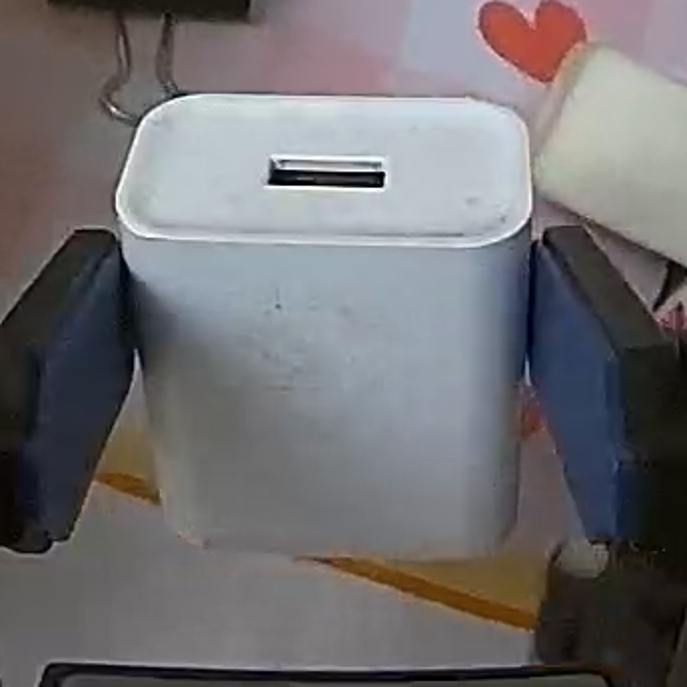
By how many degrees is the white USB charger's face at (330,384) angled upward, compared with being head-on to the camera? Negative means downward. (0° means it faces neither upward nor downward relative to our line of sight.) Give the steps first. Normal (right, down, forward): x=-0.05, y=0.65, z=-0.76
Result: -42
